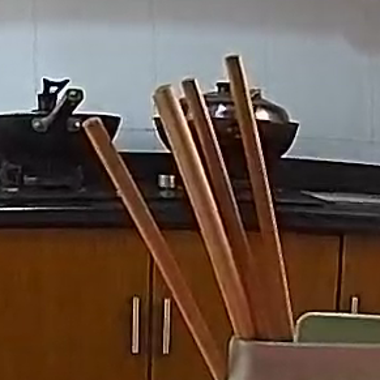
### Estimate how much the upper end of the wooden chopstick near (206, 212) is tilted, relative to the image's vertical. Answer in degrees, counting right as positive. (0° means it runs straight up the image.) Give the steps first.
Ends: upper (159, 86); lower (249, 340)
Result: -19

